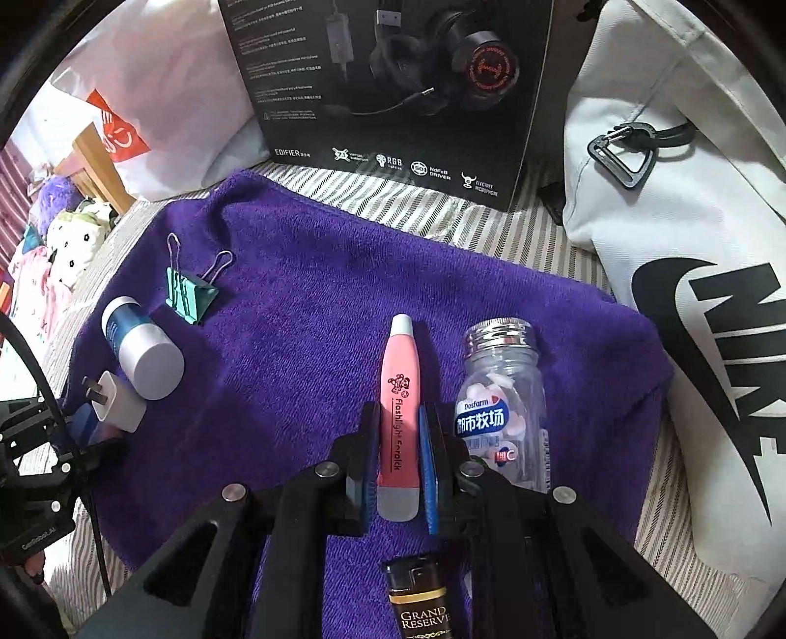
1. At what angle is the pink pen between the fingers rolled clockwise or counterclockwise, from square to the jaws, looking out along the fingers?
0°
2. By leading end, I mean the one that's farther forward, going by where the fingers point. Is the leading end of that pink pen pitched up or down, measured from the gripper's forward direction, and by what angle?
49° up
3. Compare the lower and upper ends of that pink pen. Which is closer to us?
Lower
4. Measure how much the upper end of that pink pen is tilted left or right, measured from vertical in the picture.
0°
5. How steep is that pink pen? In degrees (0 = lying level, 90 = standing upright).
1°
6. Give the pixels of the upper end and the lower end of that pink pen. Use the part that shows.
<400, 314> and <400, 521>
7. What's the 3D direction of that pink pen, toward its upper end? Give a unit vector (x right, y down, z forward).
(0.01, -0.88, 0.48)
